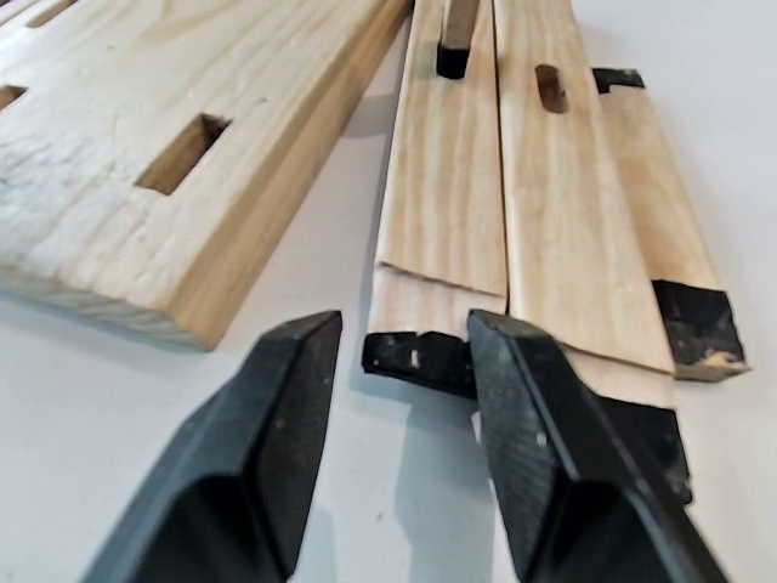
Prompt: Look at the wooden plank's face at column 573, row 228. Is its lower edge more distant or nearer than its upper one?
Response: nearer

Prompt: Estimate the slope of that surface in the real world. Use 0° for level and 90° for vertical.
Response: 4°

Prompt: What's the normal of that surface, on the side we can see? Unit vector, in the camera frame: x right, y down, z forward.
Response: x=0.04, y=-0.49, z=-0.87

